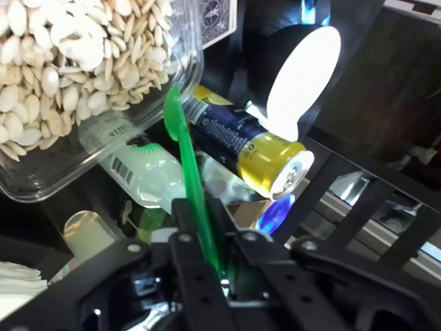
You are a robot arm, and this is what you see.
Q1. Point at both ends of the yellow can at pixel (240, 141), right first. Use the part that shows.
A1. (296, 185) and (188, 100)

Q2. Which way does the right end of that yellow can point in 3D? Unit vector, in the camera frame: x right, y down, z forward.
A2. (0.66, 0.60, -0.45)

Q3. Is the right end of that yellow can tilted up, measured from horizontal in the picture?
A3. No

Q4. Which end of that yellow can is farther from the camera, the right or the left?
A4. Left

